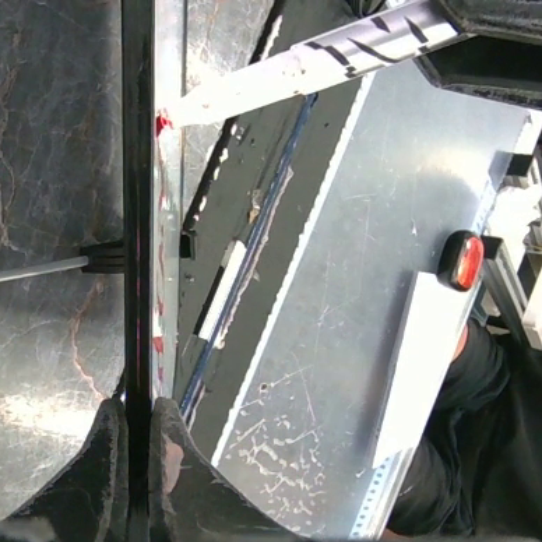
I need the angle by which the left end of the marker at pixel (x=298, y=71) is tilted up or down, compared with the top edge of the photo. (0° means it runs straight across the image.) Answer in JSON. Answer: {"direction": "down", "degrees": 19}
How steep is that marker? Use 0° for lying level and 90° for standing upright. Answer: 51 degrees.
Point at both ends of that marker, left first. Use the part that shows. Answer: (x=160, y=118) and (x=459, y=18)
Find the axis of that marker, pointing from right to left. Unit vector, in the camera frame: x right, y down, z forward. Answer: x=-0.97, y=0.24, z=0.06
